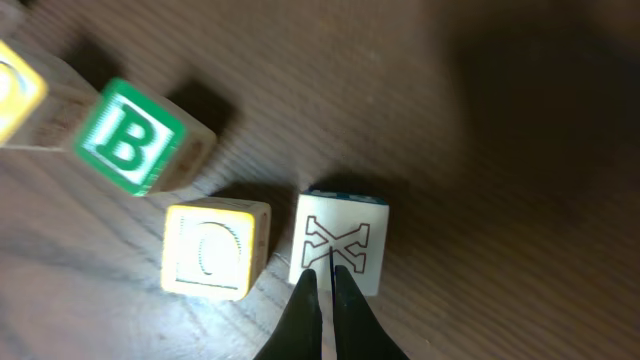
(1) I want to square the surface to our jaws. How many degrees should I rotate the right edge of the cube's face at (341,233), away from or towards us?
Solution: 0 deg
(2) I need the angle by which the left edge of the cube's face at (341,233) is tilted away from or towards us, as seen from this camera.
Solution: towards by 5 deg
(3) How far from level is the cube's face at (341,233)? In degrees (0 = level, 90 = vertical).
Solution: 7 deg
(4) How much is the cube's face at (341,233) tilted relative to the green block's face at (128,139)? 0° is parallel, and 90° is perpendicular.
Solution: 7 deg
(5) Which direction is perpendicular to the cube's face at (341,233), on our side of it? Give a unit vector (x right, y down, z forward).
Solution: [0.01, -0.08, -1.00]
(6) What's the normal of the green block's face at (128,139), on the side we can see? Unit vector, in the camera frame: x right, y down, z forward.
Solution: [-0.01, 0.03, -1.00]
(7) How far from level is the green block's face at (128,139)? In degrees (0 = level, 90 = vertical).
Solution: 1 deg
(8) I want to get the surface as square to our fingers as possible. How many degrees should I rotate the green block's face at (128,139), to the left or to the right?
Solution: turn it right by 1 deg
